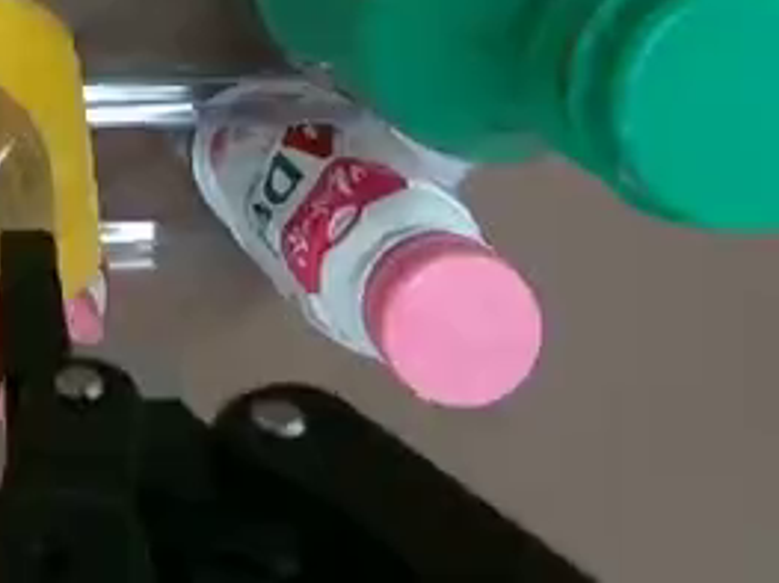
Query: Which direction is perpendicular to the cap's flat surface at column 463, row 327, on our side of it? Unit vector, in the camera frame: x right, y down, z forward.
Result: [0.27, 0.27, -0.92]
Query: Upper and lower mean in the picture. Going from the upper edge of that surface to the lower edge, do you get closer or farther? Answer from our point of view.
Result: farther
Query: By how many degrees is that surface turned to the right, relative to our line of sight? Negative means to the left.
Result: 20
